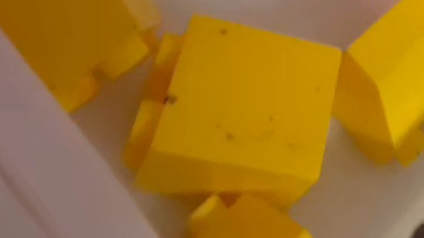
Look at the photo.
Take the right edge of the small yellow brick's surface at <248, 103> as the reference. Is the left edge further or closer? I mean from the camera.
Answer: closer
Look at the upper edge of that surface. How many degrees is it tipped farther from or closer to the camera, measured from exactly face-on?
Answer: 17 degrees farther
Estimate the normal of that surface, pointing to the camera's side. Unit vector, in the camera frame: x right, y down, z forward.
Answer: [0.20, -0.27, -0.94]
